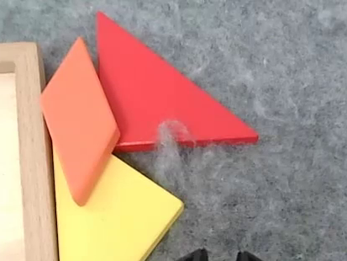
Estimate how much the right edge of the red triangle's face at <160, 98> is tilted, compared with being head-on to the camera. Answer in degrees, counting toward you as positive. 2
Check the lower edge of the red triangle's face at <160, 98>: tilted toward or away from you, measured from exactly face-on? toward me
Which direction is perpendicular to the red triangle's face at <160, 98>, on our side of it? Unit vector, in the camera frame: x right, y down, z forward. x=-0.01, y=-0.46, z=-0.89
